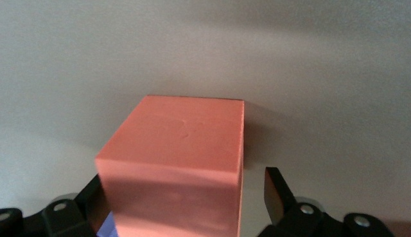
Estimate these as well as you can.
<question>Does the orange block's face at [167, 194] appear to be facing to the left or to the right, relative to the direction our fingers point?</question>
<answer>left</answer>
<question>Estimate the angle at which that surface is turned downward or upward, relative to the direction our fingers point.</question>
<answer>down by 20°</answer>
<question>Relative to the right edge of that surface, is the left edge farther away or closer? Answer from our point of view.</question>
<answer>farther away</answer>
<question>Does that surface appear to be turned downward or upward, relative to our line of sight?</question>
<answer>down</answer>
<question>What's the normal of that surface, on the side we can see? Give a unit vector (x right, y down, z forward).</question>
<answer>[-0.18, 0.53, -0.83]</answer>
